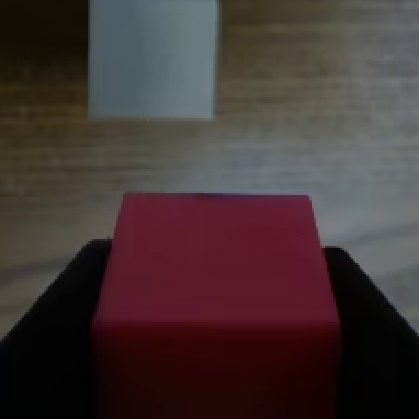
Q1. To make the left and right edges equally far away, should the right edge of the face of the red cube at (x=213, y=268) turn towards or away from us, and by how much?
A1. Turn it towards us by 4 deg

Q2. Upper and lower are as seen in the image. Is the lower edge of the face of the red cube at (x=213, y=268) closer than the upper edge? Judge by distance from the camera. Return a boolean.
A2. True

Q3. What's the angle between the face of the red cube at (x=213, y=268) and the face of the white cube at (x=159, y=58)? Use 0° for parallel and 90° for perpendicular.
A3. 72 deg

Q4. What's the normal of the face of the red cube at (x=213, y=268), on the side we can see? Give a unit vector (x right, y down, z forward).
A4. x=0.04, y=-0.80, z=-0.59

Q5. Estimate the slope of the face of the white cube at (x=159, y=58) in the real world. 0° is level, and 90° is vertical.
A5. 8 deg

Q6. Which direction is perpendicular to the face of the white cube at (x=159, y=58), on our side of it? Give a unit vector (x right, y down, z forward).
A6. x=0.04, y=0.32, z=-0.95

